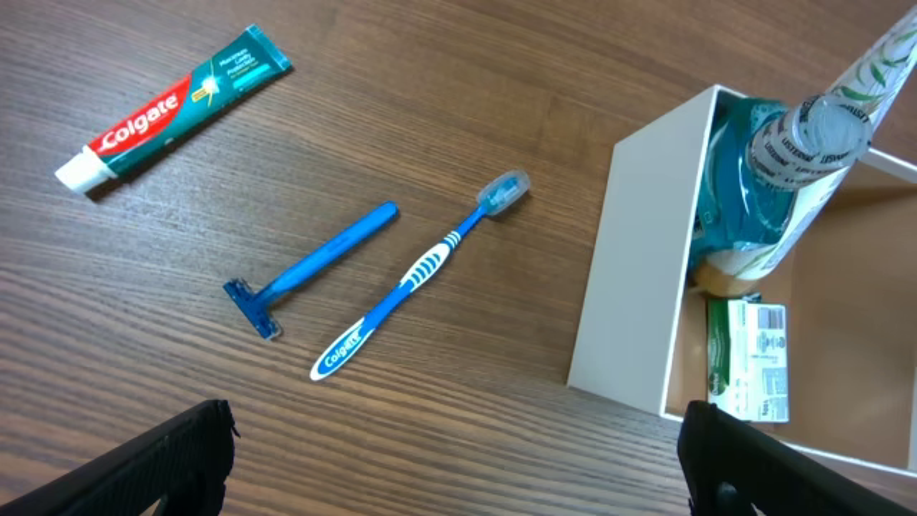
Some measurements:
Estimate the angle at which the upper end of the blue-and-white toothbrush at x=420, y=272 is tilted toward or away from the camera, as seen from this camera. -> away by 10 deg
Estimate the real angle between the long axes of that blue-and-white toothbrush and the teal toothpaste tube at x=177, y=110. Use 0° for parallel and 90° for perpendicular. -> 5 deg
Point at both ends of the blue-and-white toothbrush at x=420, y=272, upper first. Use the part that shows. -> x=522, y=170 and x=312, y=380
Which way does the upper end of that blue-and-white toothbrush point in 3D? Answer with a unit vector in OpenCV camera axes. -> [0.68, -0.69, 0.24]
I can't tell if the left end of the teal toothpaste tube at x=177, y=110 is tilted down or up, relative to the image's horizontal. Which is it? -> down
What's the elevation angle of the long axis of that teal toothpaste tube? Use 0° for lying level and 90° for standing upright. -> 4 deg
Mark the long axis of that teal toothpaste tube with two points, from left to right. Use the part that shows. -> x=66, y=185 and x=276, y=42
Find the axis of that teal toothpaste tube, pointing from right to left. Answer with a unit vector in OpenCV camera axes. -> [-0.66, 0.68, -0.32]
